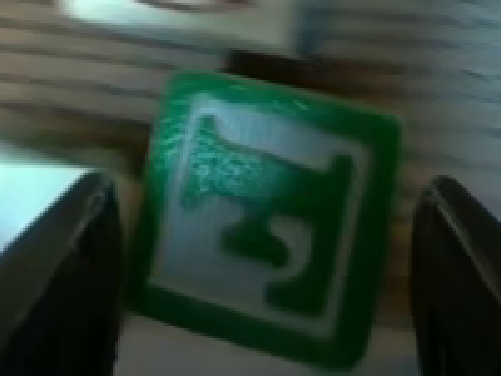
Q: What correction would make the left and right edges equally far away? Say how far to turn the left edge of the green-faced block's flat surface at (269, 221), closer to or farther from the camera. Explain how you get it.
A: Normal (right, down, forward): [-0.15, 0.10, -0.98]
Result: Turn it 8 degrees closer to the camera
